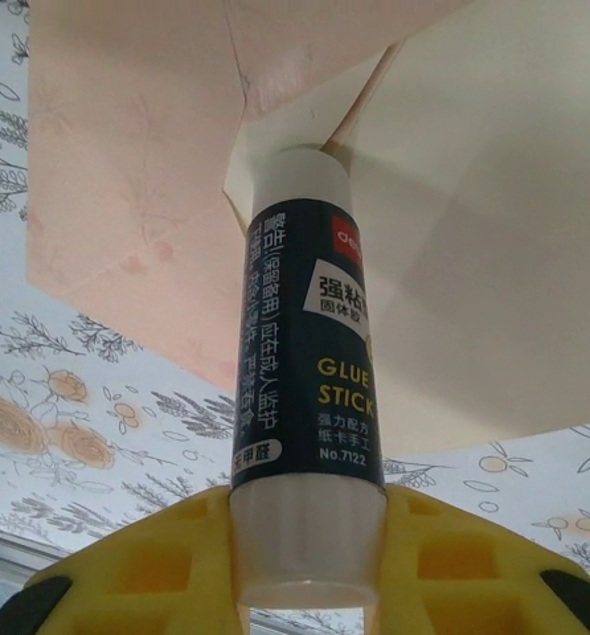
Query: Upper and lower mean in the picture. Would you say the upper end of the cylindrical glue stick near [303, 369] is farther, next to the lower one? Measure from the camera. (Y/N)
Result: Y
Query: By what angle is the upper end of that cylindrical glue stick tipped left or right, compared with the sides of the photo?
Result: Left by 2 degrees
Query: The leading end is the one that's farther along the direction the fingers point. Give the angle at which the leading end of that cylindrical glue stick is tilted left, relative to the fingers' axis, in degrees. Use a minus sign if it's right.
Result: 1
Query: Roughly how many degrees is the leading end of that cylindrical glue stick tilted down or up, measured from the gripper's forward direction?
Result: Up by 34 degrees
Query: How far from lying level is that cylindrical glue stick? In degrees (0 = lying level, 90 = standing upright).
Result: 62 degrees
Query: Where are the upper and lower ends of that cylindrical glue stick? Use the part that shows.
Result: [296, 148] and [312, 608]
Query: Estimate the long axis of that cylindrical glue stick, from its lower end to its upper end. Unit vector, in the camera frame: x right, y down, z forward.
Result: (-0.02, -0.86, 0.51)
